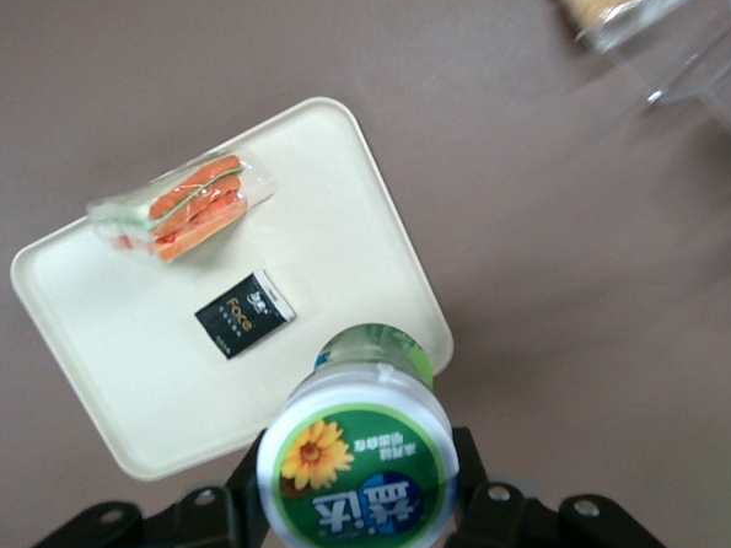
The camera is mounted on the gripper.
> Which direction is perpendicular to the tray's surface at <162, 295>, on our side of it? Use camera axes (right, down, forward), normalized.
x=-0.17, y=0.19, z=-0.97
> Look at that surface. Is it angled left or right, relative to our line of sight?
left
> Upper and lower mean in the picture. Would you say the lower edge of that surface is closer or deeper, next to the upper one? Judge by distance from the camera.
deeper
